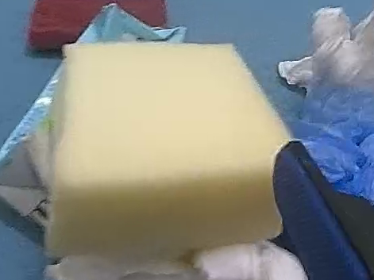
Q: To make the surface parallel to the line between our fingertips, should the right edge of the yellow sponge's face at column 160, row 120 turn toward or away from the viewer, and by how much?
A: Turn it 2° away from the viewer.
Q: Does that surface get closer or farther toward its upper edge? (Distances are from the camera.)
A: Farther.
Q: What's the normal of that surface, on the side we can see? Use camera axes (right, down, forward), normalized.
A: x=0.05, y=-0.76, z=-0.65
